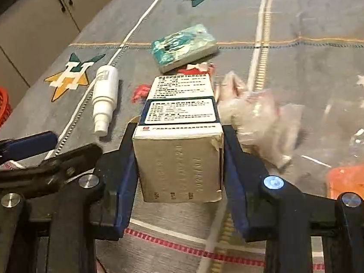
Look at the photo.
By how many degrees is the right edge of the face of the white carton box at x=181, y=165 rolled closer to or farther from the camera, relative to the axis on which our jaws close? closer to the camera by 3°
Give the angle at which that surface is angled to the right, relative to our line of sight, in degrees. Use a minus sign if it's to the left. -3
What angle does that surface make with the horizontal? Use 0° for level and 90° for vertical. 63°
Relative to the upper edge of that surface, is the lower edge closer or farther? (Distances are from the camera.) farther
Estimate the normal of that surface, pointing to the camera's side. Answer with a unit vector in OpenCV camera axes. (-0.04, 0.47, -0.88)
